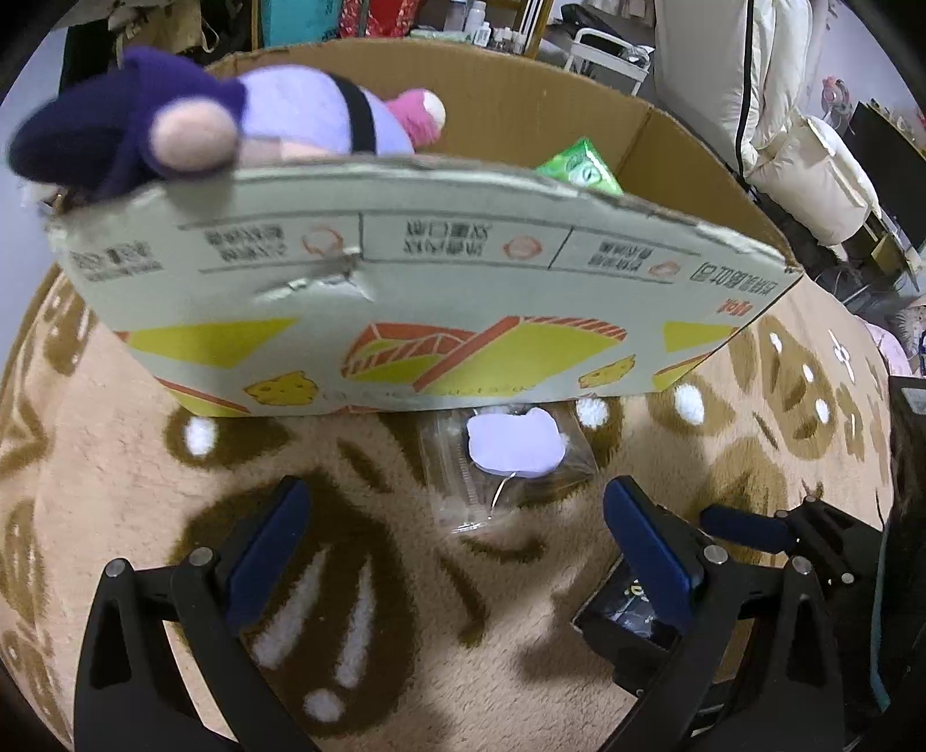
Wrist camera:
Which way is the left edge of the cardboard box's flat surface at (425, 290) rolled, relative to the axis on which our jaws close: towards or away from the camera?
towards

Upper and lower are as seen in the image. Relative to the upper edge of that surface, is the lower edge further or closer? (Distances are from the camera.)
further

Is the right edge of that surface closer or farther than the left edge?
farther

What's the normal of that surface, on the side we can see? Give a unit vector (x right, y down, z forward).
[0.15, 0.90, -0.40]

